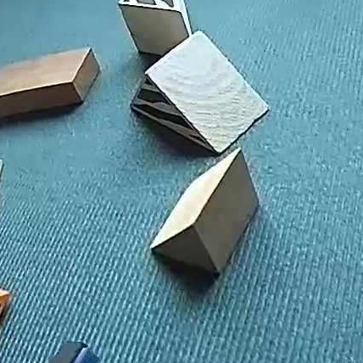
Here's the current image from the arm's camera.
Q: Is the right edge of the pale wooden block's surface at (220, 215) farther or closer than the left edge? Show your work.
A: Normal (right, down, forward): x=0.79, y=0.19, z=-0.58
Result: Farther
